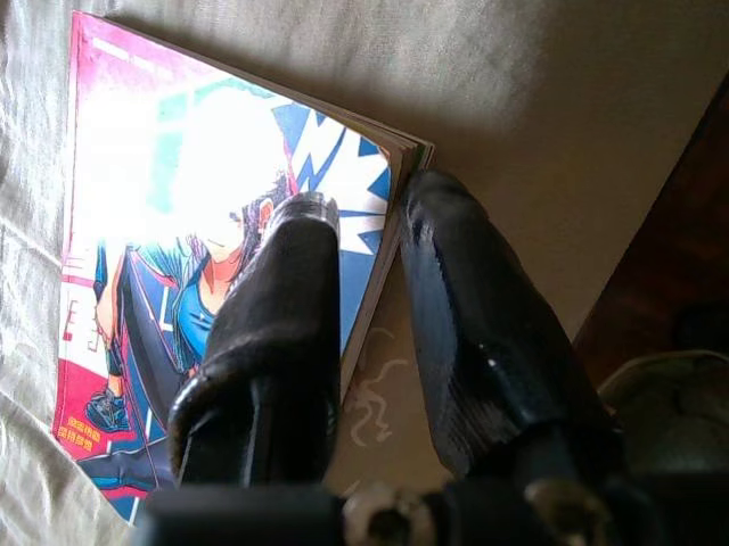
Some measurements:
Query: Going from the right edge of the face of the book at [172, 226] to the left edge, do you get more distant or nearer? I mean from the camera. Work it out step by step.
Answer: Normal (right, down, forward): [-0.53, 0.18, -0.83]
Result: More distant.
